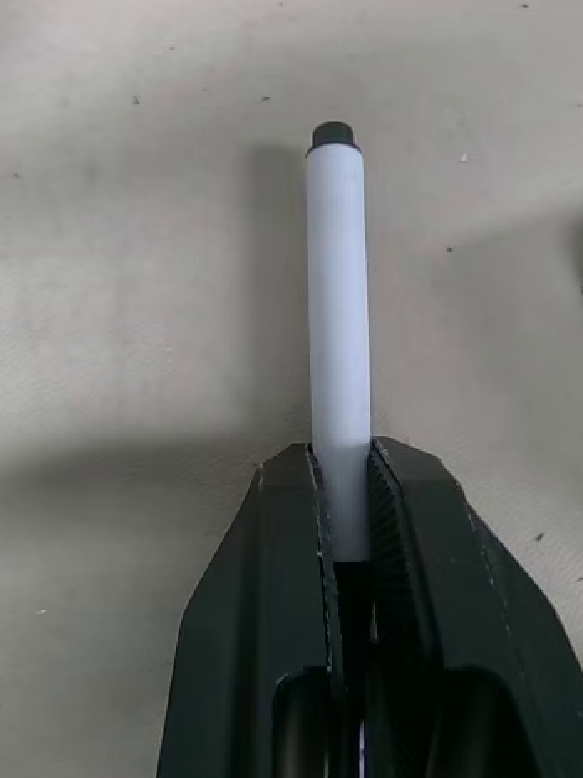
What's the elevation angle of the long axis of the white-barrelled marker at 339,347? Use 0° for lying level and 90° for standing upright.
1 deg.
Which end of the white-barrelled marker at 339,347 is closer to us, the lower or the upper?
Lower.
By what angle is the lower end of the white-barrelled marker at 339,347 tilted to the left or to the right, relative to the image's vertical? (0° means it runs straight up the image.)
2 deg right.
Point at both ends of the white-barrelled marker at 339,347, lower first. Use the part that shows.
348,561 and 330,122
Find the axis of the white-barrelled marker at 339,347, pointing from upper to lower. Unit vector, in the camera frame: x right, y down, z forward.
[0.02, 0.95, -0.31]
